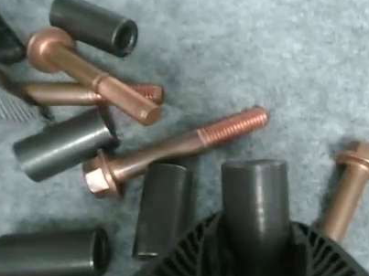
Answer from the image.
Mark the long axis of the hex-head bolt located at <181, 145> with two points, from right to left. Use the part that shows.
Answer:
<266, 112> and <86, 182>
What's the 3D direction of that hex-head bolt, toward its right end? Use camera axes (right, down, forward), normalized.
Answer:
[0.93, -0.37, 0.08]
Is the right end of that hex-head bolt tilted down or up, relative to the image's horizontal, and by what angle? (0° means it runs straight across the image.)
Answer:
Up by 21°.
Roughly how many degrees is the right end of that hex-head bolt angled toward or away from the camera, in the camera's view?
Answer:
Away by 4°.
